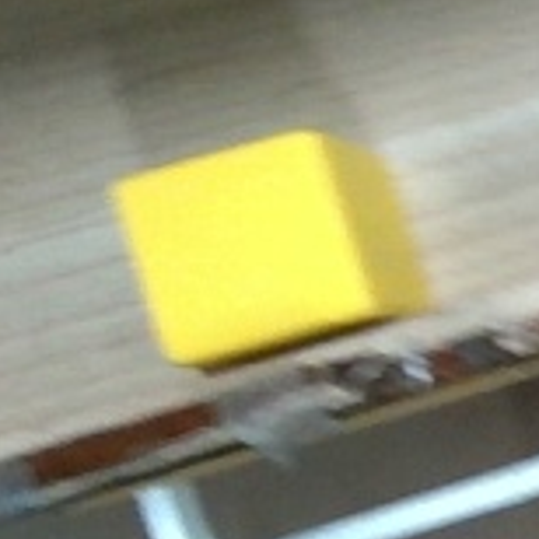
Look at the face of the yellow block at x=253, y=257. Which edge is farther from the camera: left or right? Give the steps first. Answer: Normal (right, down, forward): x=-0.39, y=-0.13, z=-0.91
Result: The left edge
